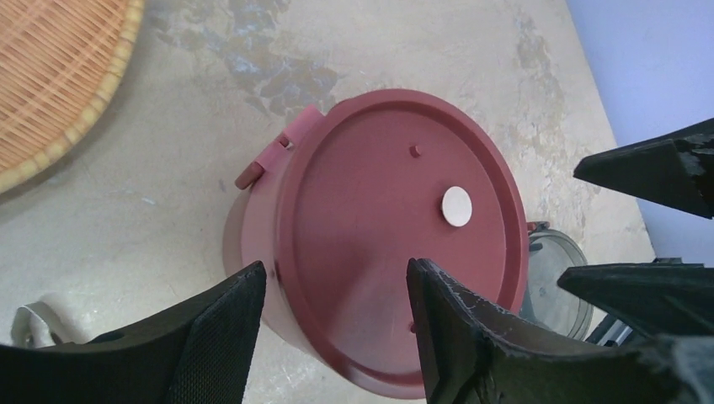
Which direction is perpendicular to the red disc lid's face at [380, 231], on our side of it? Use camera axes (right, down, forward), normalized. [0.47, -0.14, -0.87]
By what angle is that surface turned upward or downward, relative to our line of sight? Up by 5 deg
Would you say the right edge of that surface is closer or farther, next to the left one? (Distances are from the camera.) Farther
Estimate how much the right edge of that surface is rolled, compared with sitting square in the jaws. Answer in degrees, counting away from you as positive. 28
